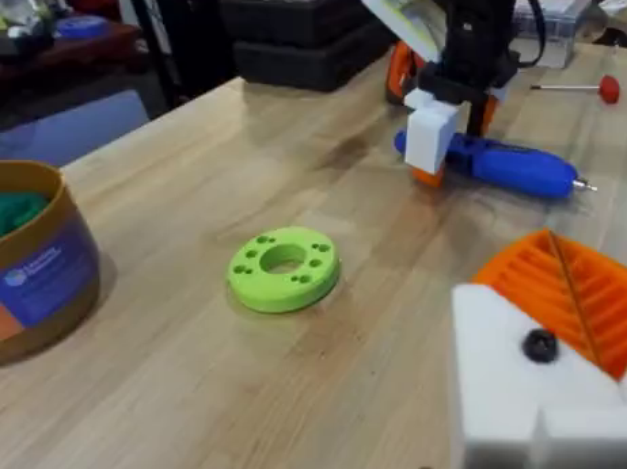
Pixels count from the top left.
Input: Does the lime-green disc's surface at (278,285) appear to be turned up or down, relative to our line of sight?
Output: Up.
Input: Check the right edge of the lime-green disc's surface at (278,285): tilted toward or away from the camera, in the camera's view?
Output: Toward the camera.
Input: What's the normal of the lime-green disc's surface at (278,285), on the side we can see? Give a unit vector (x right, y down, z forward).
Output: x=-0.17, y=-0.78, z=-0.60
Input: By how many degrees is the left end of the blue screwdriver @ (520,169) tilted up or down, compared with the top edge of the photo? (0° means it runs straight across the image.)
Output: 16 degrees up.
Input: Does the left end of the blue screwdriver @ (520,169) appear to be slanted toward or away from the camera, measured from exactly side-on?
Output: Away from the camera.
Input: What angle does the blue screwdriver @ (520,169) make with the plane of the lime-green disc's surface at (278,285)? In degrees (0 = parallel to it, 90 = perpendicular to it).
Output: 2 degrees.
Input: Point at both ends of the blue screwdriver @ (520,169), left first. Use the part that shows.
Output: (447,148) and (596,190)
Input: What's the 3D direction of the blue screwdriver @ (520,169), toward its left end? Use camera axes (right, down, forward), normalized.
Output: x=-0.76, y=-0.32, z=0.57
